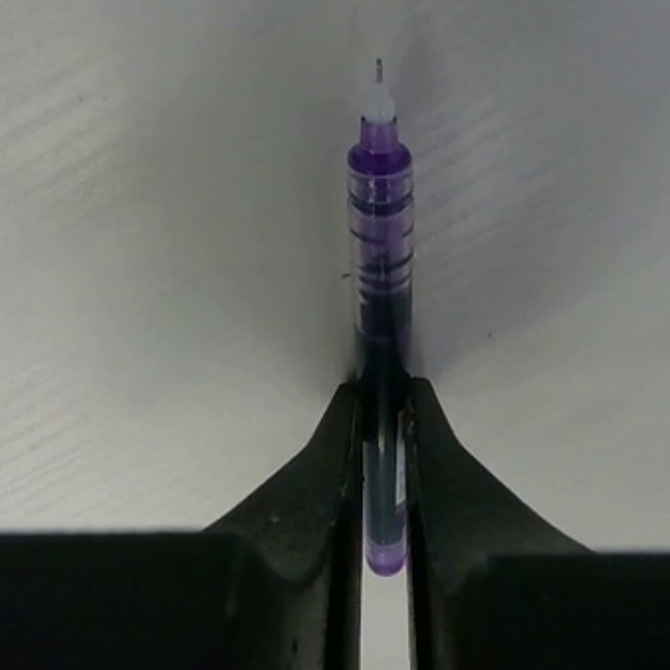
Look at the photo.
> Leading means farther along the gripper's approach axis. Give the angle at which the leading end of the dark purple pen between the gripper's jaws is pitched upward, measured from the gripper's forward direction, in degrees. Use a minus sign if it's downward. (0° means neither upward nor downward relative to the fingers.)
75
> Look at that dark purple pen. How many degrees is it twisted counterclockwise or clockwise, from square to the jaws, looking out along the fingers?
0 deg
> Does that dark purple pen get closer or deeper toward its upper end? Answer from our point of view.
Closer
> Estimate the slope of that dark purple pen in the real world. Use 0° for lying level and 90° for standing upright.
5 deg
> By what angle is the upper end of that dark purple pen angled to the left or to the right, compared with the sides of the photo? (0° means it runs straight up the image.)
0 deg
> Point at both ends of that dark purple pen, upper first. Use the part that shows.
(379,60) and (384,573)
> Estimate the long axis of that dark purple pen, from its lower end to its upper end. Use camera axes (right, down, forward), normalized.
[-0.04, -0.79, -0.61]
